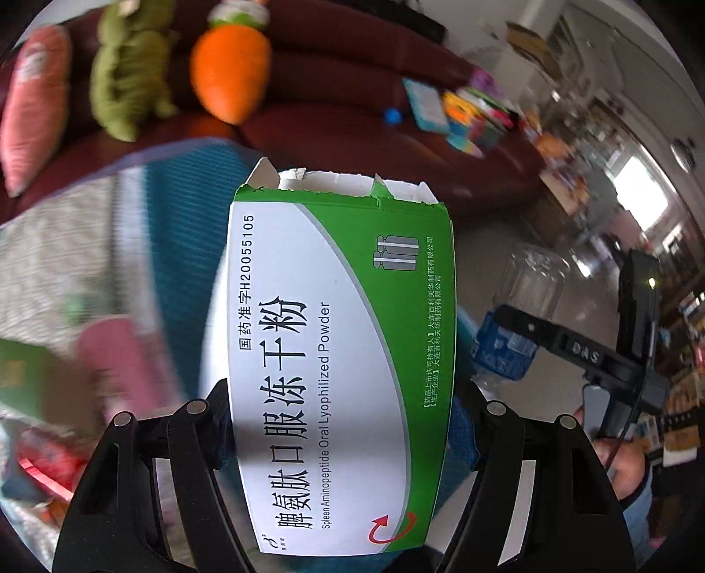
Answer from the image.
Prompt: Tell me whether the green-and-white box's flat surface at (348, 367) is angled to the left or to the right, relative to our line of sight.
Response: right

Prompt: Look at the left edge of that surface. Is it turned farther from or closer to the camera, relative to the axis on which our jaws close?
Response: closer

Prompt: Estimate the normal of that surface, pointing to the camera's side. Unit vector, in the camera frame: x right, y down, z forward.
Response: [0.20, -0.07, -0.98]

